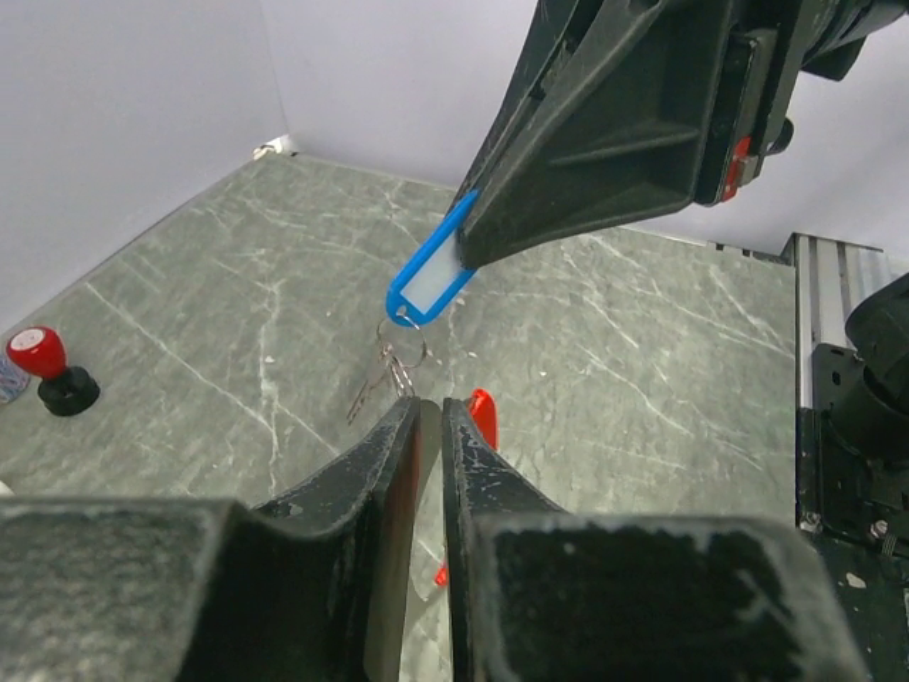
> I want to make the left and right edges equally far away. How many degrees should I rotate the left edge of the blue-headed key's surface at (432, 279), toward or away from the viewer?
turn it away from the viewer by 30°
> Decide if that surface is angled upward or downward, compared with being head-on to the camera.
downward
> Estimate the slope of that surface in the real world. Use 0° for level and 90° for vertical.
77°
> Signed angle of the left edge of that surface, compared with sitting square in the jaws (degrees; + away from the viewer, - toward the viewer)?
-31
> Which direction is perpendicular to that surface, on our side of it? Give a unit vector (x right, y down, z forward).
[0.51, 0.43, -0.75]
